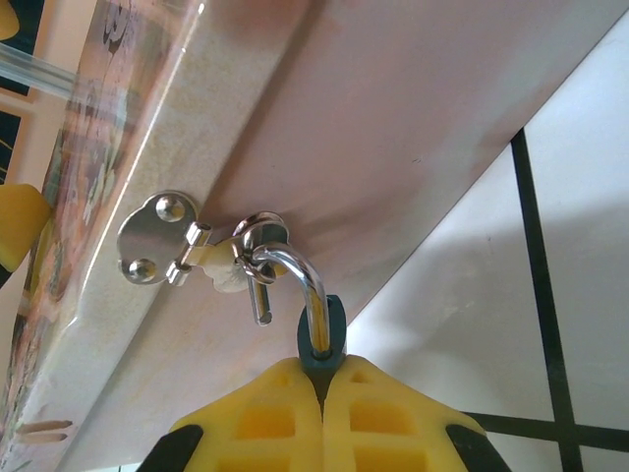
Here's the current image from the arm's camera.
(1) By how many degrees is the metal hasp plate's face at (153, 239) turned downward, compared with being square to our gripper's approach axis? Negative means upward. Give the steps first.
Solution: Normal (right, down, forward): [0.41, 0.53, -0.74]
Fingers: [0.00, -0.44, 0.90]
Result: 10
